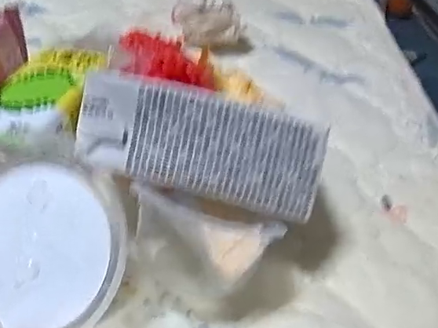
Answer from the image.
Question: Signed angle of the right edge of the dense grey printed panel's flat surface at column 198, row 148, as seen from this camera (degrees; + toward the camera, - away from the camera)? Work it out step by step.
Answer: Normal (right, down, forward): (0.04, 0.10, -0.99)
Result: 0

